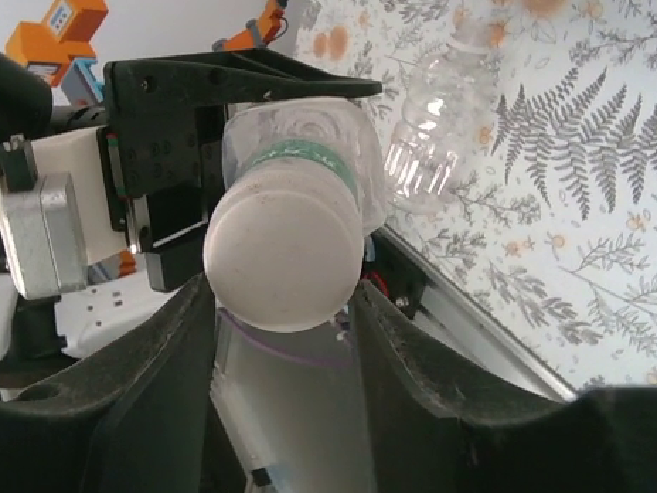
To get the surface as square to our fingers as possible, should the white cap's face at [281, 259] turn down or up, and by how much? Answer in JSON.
{"turn": "down", "degrees": 32}
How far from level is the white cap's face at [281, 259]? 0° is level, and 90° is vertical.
60 degrees.
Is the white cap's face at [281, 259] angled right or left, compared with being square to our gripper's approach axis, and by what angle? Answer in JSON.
{"direction": "left", "degrees": 3}
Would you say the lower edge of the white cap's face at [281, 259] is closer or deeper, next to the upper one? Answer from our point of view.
Deeper.
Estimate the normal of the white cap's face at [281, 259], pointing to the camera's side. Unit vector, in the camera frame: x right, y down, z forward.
x=0.02, y=0.35, z=-0.94
